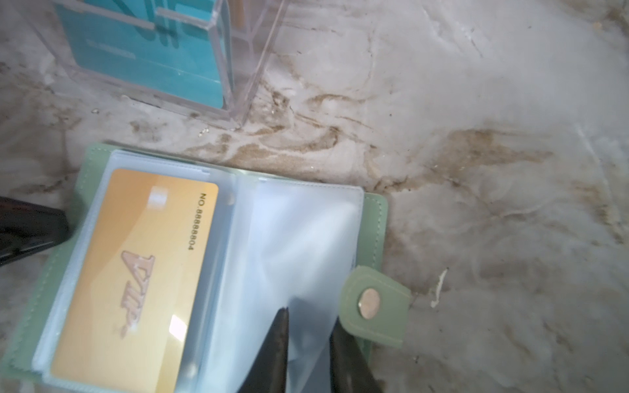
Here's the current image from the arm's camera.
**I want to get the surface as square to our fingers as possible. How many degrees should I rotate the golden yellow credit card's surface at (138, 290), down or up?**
Turn it down by 38 degrees

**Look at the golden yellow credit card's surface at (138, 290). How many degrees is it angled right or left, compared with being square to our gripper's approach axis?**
Left by 2 degrees

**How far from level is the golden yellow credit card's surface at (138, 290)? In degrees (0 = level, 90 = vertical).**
1 degree

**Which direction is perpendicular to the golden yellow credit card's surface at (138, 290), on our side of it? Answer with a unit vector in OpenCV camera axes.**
x=0.00, y=-0.18, z=-0.98

